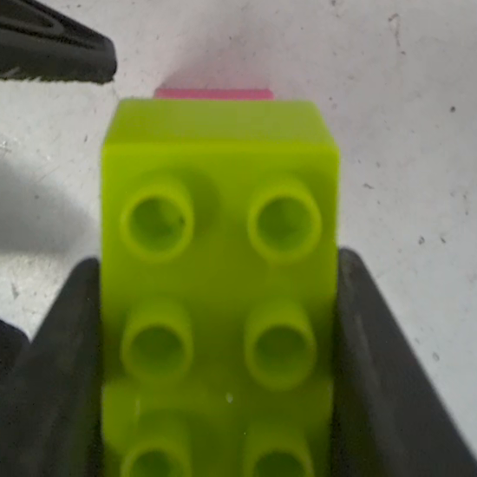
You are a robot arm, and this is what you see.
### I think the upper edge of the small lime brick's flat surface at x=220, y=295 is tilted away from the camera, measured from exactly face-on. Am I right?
no

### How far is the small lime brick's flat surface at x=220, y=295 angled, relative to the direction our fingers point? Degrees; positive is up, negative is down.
24

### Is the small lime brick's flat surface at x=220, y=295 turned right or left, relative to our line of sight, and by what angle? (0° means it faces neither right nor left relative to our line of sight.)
4° right

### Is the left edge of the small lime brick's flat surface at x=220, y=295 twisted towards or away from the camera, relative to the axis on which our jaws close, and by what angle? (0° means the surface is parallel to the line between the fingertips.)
3° towards

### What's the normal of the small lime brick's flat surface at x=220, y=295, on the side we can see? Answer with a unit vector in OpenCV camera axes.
[0.09, 0.45, -0.89]

